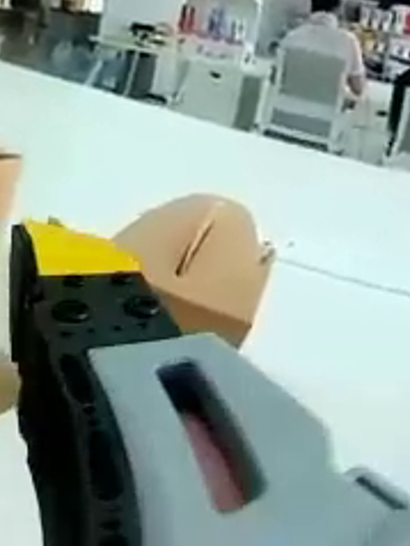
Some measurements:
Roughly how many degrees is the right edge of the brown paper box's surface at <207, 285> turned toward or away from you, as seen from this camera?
away by 15 deg

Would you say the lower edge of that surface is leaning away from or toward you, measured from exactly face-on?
toward

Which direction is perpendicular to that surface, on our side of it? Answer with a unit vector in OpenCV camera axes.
x=0.19, y=-0.61, z=-0.77

